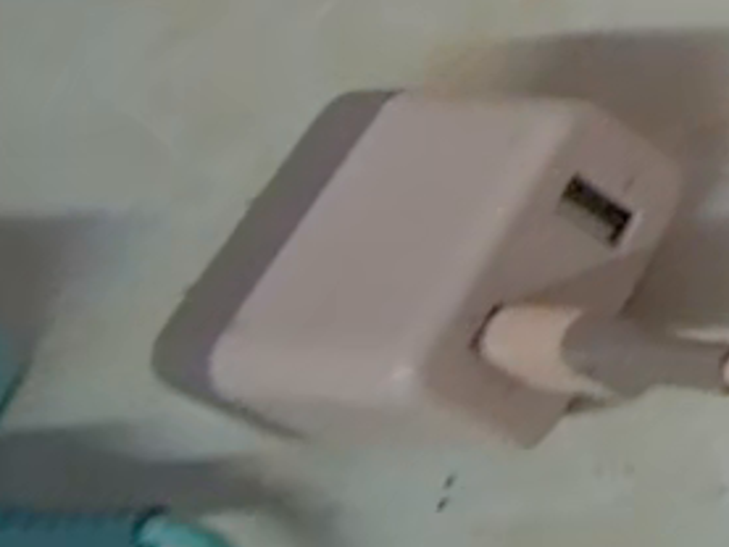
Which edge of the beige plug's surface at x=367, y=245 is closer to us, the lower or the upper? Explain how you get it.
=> Normal (right, down, forward): [-0.63, -0.46, -0.63]
Result: lower
